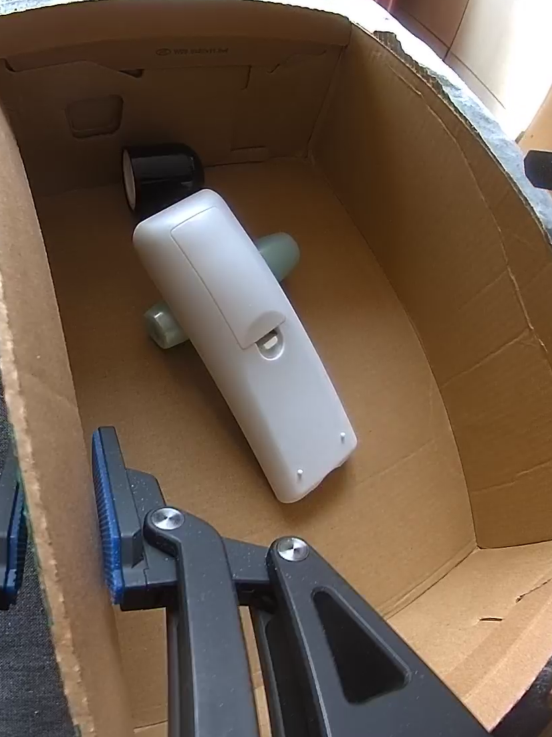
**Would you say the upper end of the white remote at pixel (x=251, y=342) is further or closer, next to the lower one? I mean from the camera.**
Closer

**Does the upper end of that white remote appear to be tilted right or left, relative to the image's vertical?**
Left

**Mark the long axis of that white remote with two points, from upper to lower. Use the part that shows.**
(x=168, y=203) and (x=318, y=489)

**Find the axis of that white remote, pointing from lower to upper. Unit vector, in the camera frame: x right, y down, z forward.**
x=-0.46, y=-0.86, z=-0.23

